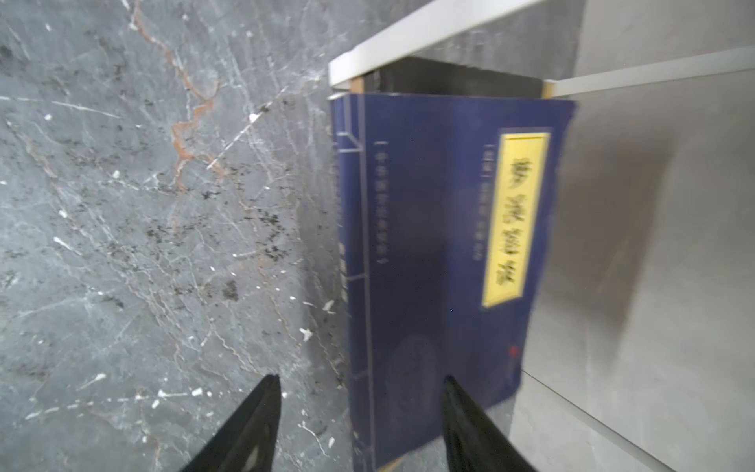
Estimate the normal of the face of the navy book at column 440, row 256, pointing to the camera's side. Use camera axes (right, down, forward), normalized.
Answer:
[0.48, 0.25, -0.84]
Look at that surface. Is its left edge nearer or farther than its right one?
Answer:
Nearer.
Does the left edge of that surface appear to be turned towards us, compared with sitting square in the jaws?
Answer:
Yes.
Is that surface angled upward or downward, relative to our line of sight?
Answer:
Down.
